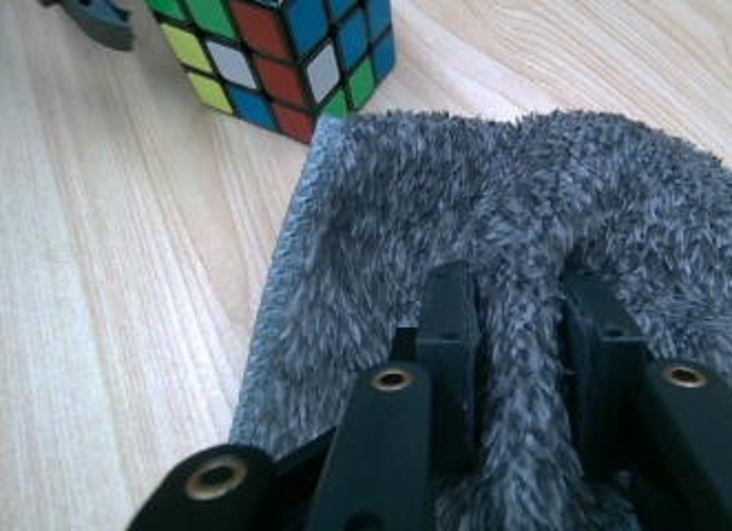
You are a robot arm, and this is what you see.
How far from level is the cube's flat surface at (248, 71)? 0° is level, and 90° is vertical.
89 degrees.

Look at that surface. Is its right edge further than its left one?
No.

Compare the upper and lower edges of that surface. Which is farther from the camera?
Lower.

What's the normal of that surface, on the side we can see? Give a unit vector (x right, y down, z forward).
x=-0.48, y=0.79, z=-0.39

